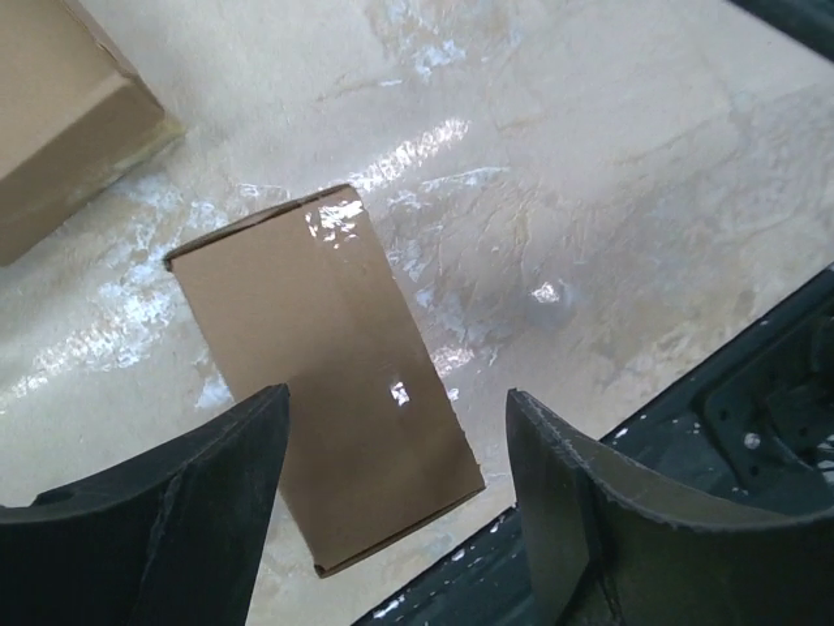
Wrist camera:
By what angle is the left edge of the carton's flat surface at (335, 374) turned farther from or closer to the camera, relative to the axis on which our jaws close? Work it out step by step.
Normal (right, down, forward): (0.17, 0.01, -0.98)
Line between the fingertips: (1.00, 0.00, 0.00)
Result: 10° closer

